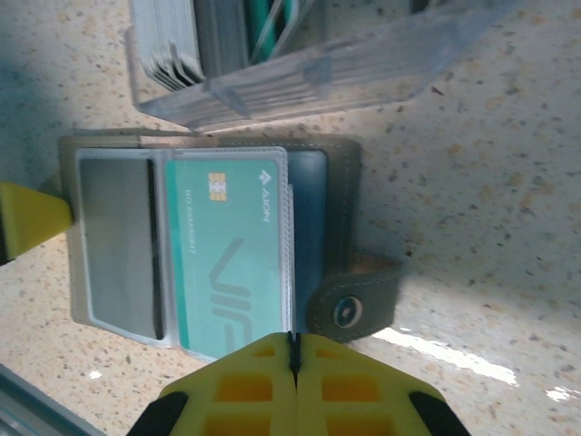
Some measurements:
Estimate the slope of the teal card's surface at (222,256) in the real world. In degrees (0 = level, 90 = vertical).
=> 2°
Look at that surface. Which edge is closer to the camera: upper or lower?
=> the upper edge
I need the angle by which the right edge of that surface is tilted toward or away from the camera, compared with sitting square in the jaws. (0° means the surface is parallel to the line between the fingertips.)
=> 26° toward the camera
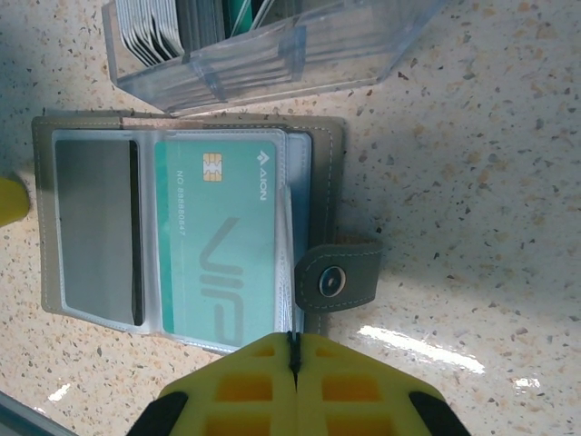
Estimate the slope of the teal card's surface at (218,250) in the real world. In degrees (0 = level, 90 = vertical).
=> 1°
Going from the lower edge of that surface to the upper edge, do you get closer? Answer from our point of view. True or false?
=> true
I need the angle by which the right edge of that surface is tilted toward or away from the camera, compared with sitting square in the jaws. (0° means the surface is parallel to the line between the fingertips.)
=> 19° toward the camera
